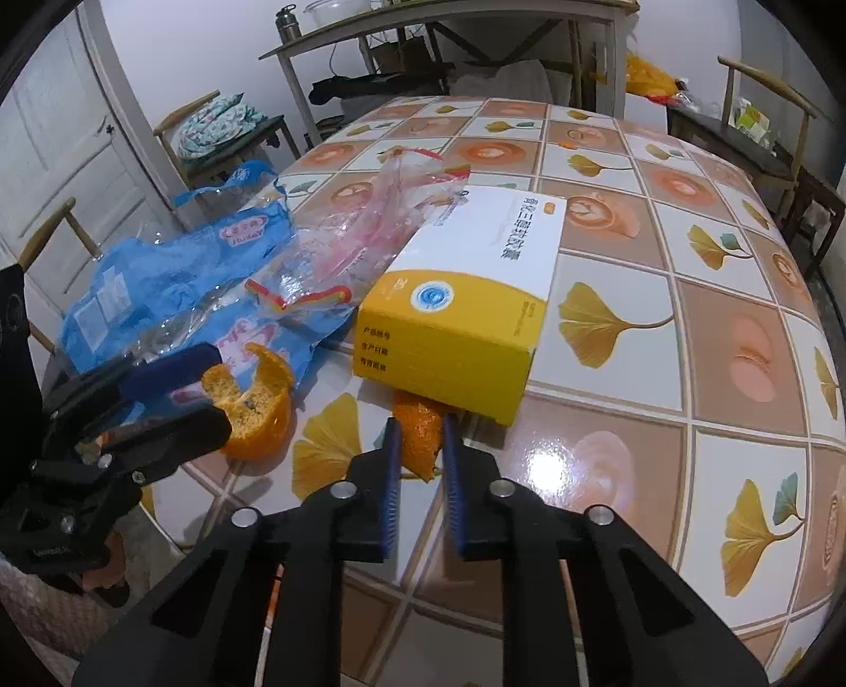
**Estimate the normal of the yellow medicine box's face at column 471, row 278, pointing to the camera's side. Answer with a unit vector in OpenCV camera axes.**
x=-0.14, y=-0.58, z=-0.80

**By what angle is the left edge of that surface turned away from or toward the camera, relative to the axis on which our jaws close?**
Away from the camera by 9°

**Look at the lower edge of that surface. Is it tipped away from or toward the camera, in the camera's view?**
Toward the camera

